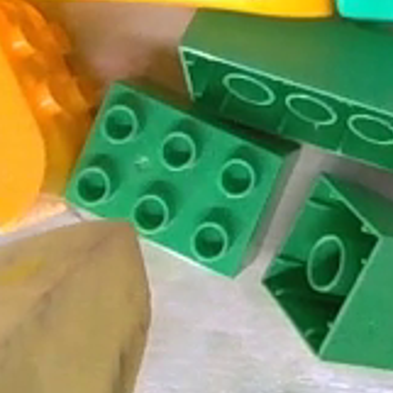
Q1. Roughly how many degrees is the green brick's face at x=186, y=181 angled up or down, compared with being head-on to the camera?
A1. 7° down

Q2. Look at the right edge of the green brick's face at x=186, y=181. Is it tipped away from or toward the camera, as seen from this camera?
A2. toward the camera

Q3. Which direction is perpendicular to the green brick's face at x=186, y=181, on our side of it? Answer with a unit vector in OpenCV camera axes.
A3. (-0.30, 0.13, -0.94)

